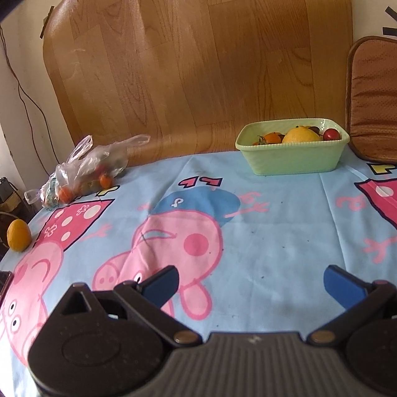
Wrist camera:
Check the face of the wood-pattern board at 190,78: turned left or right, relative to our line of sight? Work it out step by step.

Normal (right, down, forward): (-0.28, 0.63, -0.73)
Result: left

